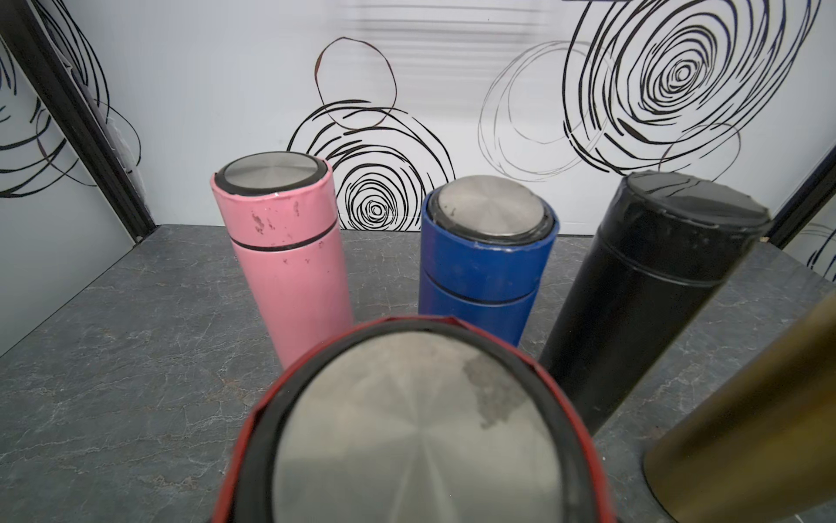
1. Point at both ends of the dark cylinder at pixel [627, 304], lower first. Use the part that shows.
[561, 409] and [705, 179]
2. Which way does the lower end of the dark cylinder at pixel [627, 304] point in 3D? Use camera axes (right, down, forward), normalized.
[-0.03, 0.79, 0.61]
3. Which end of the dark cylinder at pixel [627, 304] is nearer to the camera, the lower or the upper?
Upper
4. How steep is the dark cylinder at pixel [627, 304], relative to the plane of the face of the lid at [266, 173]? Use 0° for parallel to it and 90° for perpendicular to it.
87 degrees
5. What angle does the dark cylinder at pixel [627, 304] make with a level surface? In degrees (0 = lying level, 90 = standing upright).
90 degrees
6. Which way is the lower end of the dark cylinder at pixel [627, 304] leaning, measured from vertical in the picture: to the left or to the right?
Left
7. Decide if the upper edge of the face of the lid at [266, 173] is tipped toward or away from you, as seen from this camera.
Away
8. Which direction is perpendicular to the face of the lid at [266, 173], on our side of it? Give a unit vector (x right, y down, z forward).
[0.04, -0.76, -0.65]
